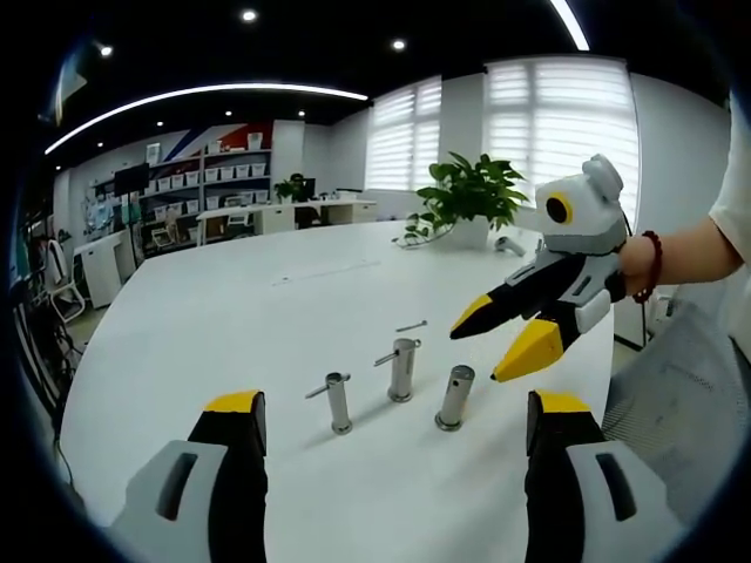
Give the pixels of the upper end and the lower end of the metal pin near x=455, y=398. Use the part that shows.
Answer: x=464, y=365 and x=445, y=430
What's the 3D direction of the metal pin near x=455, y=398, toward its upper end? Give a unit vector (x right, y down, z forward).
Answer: (0.00, -0.93, -0.36)
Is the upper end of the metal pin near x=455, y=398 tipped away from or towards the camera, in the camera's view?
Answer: towards the camera
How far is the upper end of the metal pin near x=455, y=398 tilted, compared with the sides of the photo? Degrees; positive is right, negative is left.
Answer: 16
